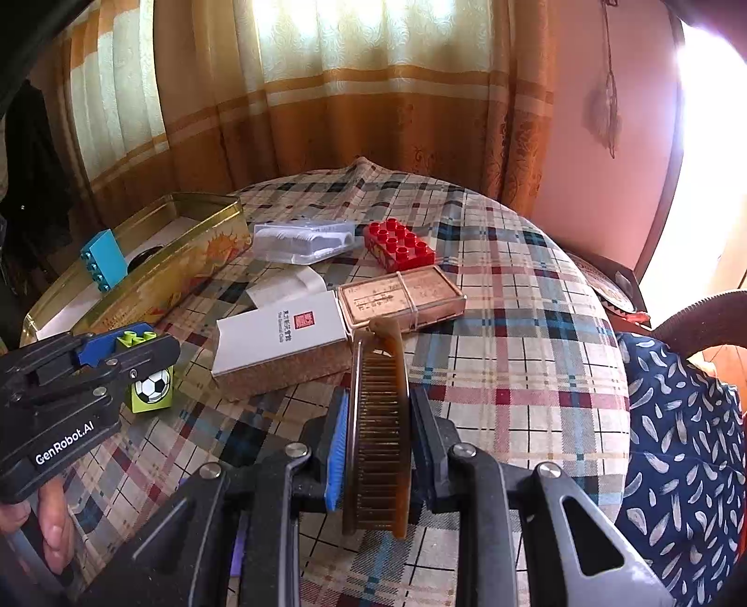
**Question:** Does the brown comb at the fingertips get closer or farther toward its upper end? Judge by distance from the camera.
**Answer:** farther

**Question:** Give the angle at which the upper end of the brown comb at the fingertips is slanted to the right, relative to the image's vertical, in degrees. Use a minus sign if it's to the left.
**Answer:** 1

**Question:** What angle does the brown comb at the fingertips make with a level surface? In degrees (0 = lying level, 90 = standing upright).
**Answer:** 0 degrees

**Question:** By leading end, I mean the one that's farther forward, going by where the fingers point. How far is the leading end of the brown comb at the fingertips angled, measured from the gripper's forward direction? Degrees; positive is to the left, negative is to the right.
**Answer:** -1

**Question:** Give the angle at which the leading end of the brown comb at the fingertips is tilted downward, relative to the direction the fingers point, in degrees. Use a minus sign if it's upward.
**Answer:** -30

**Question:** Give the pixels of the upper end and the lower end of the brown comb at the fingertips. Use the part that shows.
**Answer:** [379, 315] and [376, 538]

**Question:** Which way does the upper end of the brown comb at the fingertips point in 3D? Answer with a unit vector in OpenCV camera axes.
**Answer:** [0.02, -0.66, 0.75]

